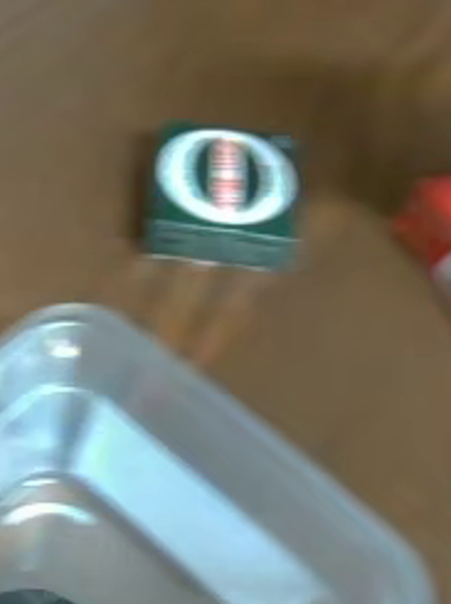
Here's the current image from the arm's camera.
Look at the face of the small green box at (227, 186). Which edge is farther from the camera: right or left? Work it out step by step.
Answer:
Normal (right, down, forward): [0.26, -0.55, -0.79]
Result: The right edge.
